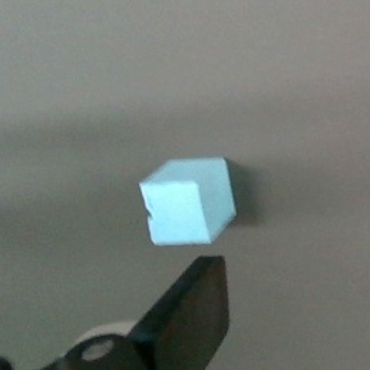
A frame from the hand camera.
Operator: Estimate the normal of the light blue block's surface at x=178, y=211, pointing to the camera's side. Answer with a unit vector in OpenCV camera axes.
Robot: [-0.39, 0.38, -0.84]
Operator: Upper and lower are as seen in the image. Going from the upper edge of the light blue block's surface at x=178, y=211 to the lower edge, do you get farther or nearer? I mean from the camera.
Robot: Farther
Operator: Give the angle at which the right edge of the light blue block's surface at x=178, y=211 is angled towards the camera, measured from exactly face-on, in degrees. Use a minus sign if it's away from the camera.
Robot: 26
